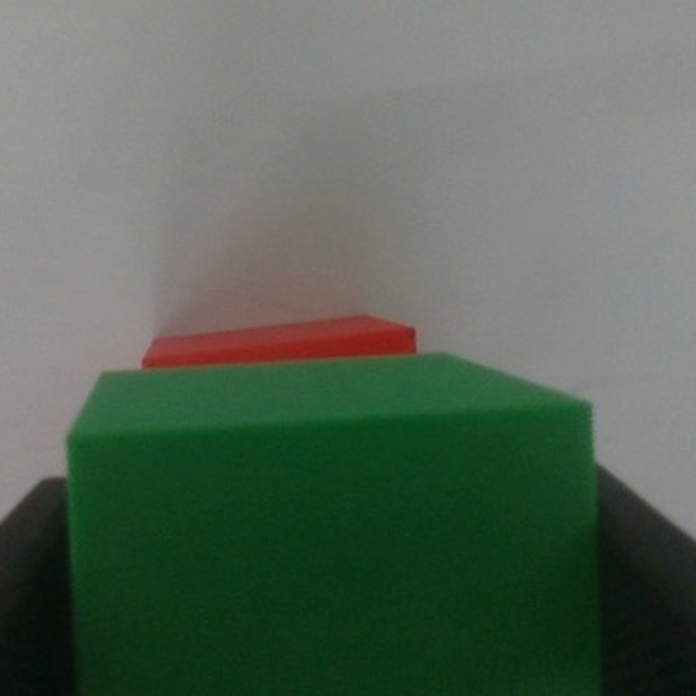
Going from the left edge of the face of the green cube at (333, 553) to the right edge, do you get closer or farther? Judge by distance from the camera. Farther.
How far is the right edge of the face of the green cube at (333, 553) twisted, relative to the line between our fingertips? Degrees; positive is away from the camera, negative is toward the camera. 8
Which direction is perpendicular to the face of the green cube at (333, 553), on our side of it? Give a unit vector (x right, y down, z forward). [0.17, -0.03, -0.98]
